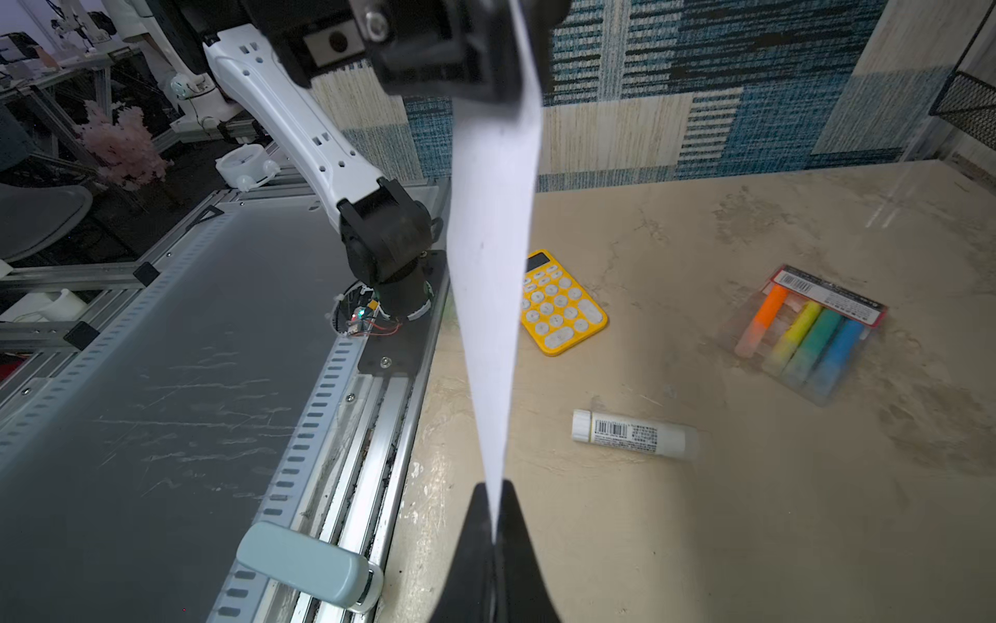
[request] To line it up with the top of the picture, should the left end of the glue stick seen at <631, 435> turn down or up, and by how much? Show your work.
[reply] Ends: left <572, 424>; right <697, 447>
Result: turn it down by 10 degrees
